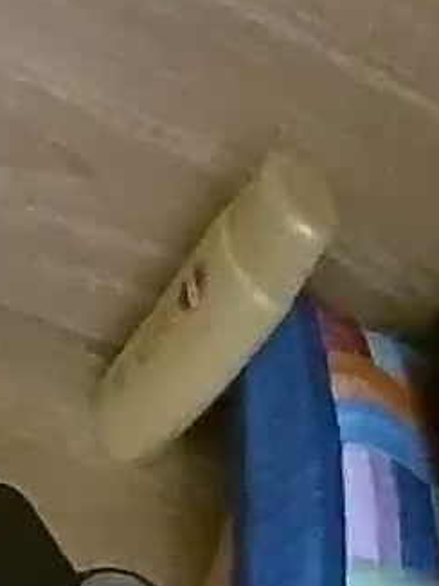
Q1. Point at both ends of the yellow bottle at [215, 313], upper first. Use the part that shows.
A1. [317, 170] and [103, 449]

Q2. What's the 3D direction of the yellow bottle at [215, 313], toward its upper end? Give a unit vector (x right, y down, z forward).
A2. [0.55, -0.68, -0.49]

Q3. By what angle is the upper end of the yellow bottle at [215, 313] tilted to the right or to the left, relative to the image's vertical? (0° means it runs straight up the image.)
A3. 38° to the right

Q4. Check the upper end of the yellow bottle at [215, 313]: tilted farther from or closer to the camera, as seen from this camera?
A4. closer to the camera

